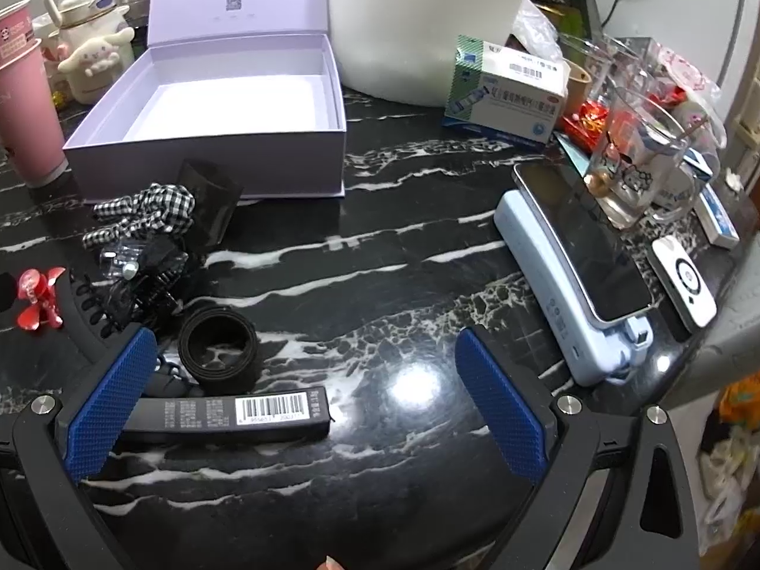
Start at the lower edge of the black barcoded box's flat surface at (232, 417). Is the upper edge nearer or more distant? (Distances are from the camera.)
More distant.
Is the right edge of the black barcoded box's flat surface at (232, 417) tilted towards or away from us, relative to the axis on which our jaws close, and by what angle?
Towards us by 1°.
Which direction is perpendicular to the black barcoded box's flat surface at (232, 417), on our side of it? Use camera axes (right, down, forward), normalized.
x=0.15, y=-0.54, z=-0.83
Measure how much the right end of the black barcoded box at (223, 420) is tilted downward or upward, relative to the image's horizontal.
Upward by 2°.
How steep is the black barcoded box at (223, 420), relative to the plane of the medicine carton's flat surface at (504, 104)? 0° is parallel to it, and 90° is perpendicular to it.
27°.
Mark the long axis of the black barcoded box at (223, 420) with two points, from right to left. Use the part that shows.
(330, 411) and (116, 417)
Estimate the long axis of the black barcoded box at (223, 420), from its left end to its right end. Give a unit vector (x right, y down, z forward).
x=0.96, y=-0.12, z=0.27
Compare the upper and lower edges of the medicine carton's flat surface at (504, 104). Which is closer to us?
The upper edge.
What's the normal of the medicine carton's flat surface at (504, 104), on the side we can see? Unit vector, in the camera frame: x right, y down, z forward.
x=-0.21, y=0.79, z=-0.57
